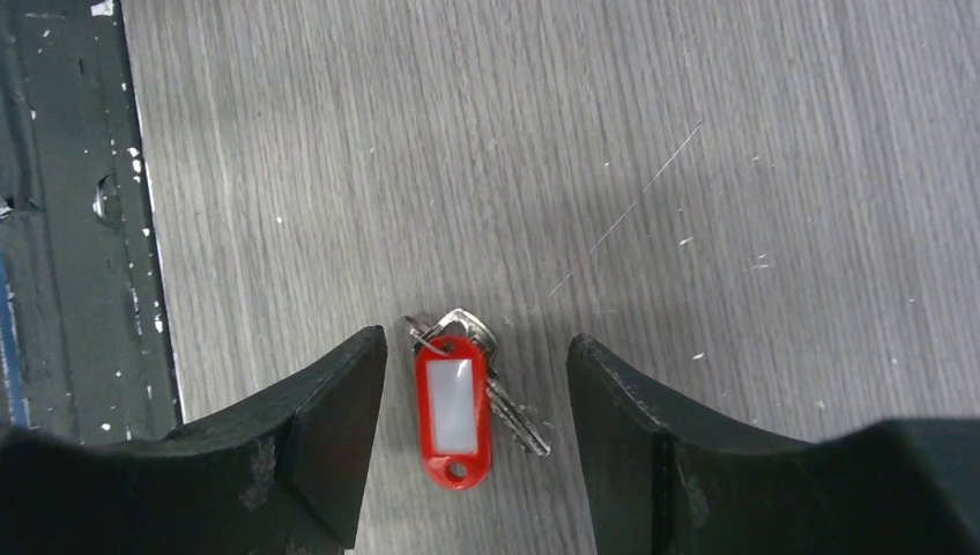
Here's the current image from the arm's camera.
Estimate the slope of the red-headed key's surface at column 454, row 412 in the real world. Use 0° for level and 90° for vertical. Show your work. Normal (right, down, forward): [-0.10, 0.02, -0.99]
Up: [-0.12, -0.02, -0.99]
Result: 2 degrees.
